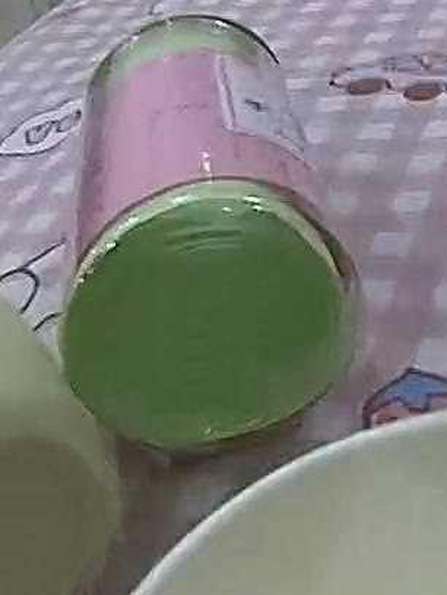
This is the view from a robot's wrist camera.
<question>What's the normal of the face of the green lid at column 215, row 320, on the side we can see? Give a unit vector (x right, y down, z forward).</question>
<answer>(0.07, 0.49, -0.87)</answer>
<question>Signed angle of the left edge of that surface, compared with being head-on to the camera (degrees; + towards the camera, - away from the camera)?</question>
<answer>4</answer>
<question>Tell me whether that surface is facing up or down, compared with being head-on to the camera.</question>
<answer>Down</answer>
